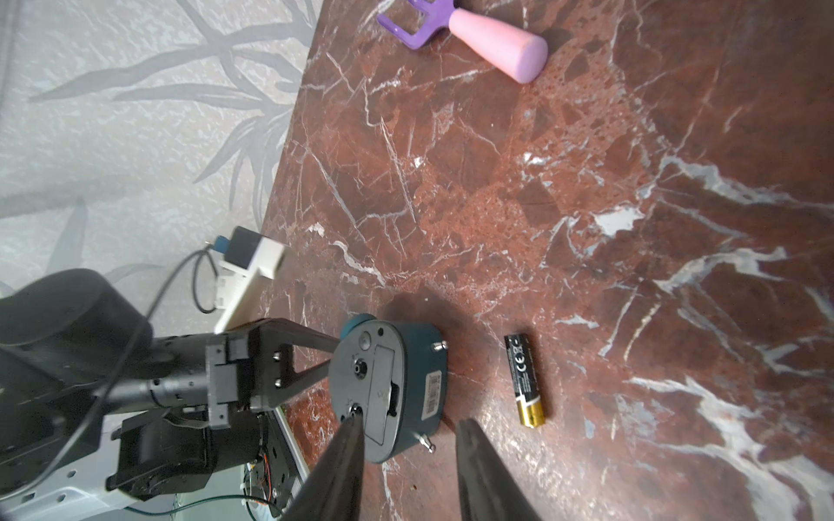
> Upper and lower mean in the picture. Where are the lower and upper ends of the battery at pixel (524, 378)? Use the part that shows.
(533, 427) and (515, 334)
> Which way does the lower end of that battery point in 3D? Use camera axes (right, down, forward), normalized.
x=0.12, y=0.95, z=-0.30
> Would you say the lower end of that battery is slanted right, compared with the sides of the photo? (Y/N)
Y
